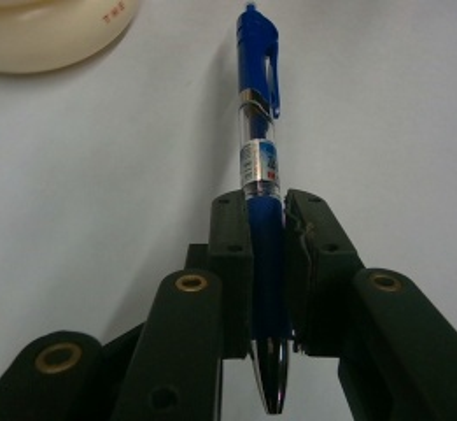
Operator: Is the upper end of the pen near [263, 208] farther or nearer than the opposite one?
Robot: farther
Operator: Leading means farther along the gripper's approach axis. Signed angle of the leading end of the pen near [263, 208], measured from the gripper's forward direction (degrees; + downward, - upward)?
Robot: -45
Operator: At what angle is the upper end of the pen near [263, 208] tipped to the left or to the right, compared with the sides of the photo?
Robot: 3 deg left
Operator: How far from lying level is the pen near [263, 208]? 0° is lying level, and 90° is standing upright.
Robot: 7 deg
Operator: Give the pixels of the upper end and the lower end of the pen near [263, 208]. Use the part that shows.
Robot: [252, 4] and [273, 413]
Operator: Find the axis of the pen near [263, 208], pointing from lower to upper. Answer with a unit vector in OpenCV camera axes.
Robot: x=0.00, y=-0.88, z=0.47
